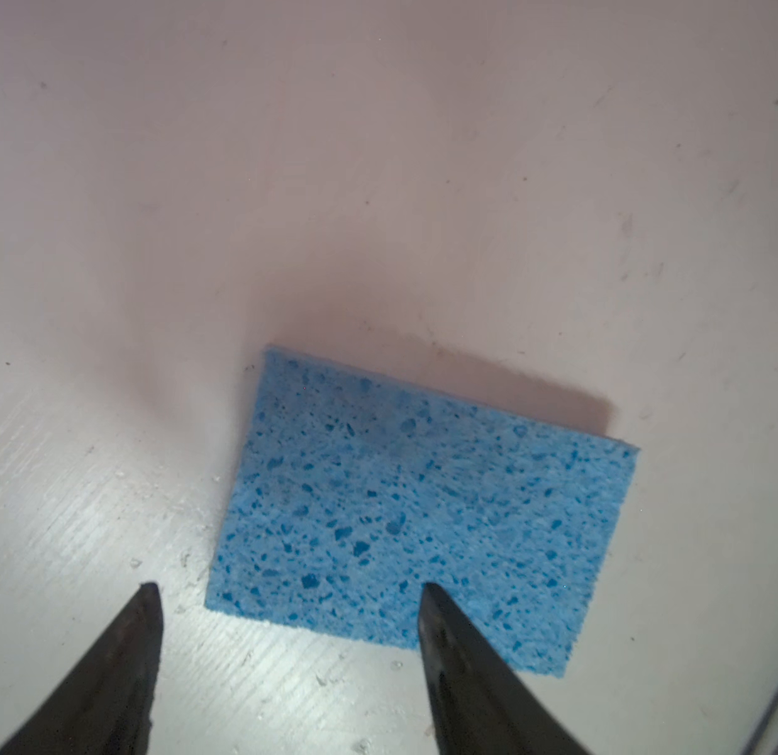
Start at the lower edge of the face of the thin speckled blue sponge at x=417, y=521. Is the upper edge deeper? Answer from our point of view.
no
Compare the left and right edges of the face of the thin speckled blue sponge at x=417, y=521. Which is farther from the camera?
right
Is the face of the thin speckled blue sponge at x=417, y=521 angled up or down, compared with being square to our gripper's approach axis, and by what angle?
19 degrees up
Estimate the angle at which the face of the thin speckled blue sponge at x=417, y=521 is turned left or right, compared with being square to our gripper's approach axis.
4 degrees right
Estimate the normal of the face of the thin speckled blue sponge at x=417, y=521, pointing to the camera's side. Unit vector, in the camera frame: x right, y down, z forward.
x=0.30, y=0.14, z=-0.94
